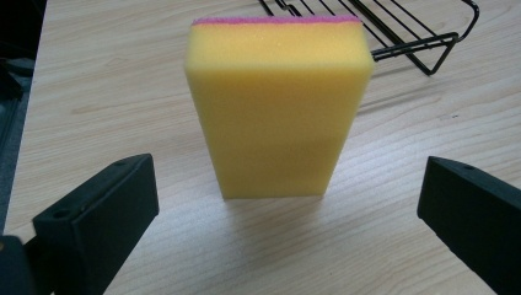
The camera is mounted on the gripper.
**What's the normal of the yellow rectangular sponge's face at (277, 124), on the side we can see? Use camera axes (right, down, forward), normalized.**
[0.03, 0.81, -0.58]

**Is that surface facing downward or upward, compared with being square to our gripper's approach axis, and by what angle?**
Downward by 37 degrees.

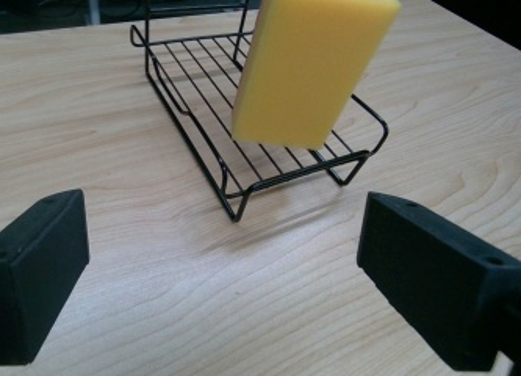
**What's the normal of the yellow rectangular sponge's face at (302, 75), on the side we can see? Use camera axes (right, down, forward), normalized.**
[0.10, 0.76, -0.64]

